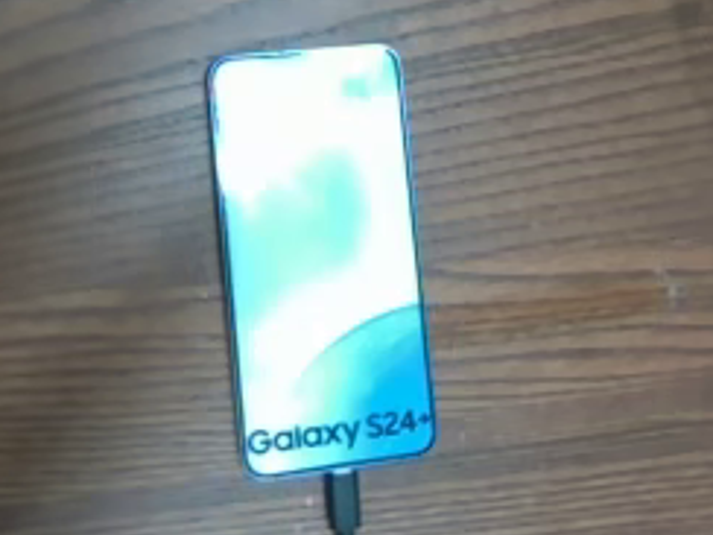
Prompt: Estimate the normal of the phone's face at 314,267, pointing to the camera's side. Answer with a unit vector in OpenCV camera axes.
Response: [0.23, 0.11, -0.97]

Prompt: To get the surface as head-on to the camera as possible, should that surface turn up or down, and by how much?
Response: turn it 7 degrees up

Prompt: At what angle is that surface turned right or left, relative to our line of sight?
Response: 11 degrees right

